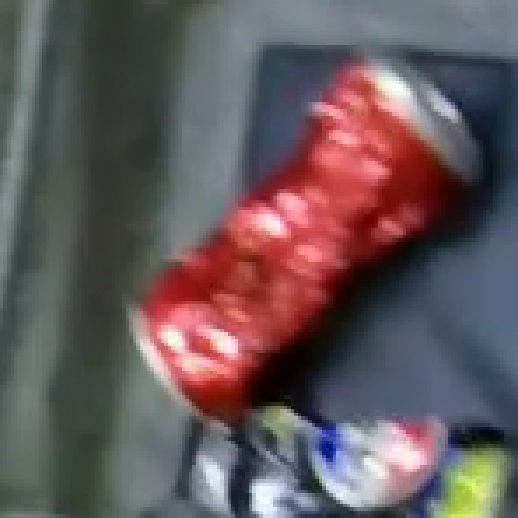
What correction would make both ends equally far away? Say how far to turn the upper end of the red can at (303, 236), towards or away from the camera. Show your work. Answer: Ends: upper (438, 88); lower (159, 378)
Axis, lower to upper (right, down, forward): [0.69, -0.65, -0.31]
Result: turn it away from the camera by 17 degrees
